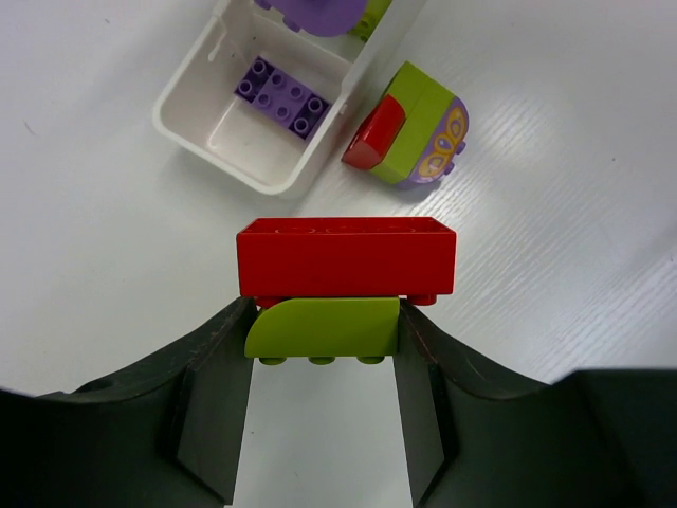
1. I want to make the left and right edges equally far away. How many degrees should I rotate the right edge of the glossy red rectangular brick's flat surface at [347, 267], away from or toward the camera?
turn it toward the camera by 2°
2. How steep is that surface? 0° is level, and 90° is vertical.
17°
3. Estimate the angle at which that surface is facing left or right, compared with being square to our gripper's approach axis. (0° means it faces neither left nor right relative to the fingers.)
right by 1°
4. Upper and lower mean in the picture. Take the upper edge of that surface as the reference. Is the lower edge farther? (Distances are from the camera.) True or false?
true
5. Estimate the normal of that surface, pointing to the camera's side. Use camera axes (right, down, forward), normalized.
(0.01, 0.17, -0.98)
